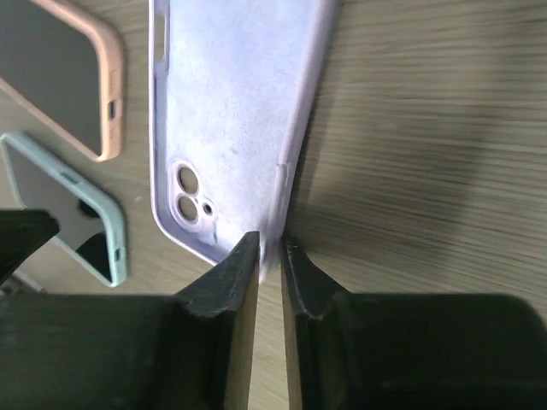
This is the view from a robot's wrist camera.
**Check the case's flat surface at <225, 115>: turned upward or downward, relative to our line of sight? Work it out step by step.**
Normal (right, down, forward): [-0.56, 0.31, -0.77]
Result: down

